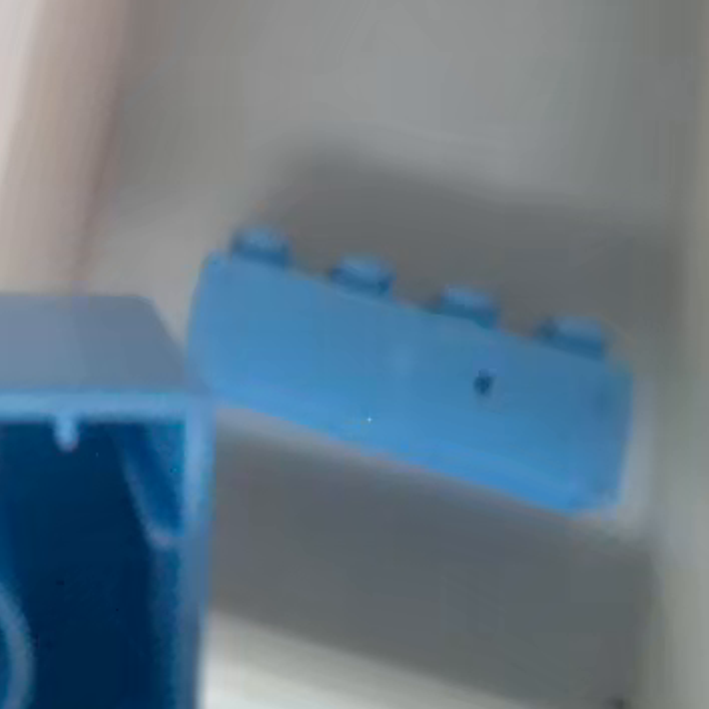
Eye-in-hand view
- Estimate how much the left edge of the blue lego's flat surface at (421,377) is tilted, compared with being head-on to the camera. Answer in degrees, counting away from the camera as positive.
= -6
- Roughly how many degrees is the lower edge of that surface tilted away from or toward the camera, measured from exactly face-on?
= 4° toward
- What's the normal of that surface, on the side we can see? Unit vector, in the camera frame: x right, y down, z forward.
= (0.06, -0.09, -0.99)
